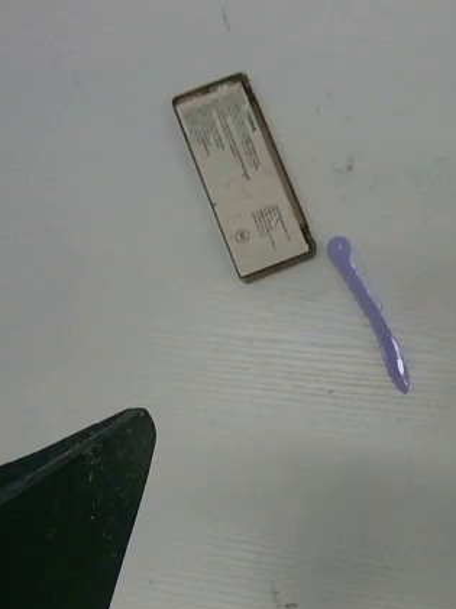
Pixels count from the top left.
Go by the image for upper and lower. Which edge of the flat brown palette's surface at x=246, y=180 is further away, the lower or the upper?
upper

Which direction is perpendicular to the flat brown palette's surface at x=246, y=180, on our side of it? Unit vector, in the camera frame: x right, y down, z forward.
[-0.20, -0.20, -0.96]

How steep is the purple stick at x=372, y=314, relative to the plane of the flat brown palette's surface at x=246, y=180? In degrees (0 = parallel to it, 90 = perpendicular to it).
0°

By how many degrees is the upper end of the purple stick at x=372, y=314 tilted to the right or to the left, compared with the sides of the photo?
28° left

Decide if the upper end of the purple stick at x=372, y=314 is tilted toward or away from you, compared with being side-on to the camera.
away

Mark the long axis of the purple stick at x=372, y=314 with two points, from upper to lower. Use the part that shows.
x=332, y=238 and x=411, y=390

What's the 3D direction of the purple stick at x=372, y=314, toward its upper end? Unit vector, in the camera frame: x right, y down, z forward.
[-0.42, -0.87, 0.27]

